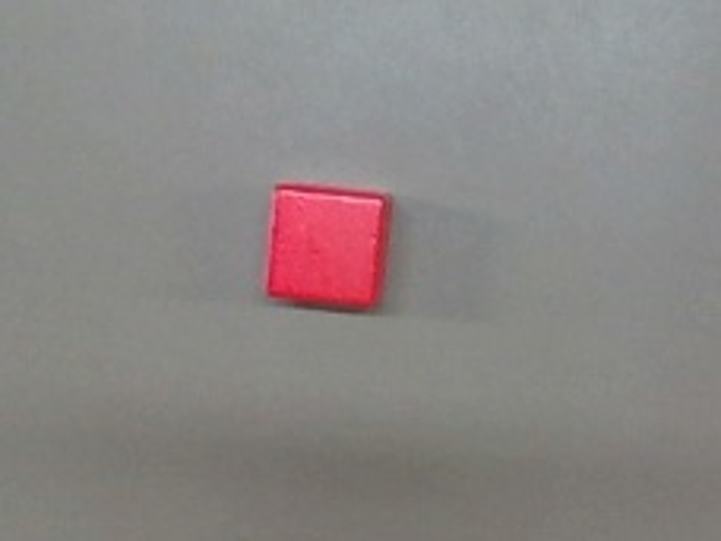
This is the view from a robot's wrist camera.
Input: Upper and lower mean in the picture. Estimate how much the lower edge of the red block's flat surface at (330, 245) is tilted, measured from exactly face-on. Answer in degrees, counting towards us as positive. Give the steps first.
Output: Normal (right, down, forward): [-0.09, 0.09, -0.99]
Result: -4
